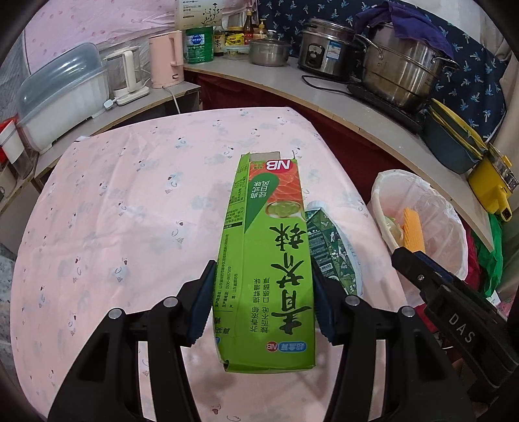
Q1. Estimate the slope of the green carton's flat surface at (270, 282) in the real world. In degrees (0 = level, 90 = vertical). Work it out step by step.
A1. Normal (right, down, forward): (-0.18, -0.61, -0.77)
Up: (0.06, -0.60, -0.80)
Result: 14°

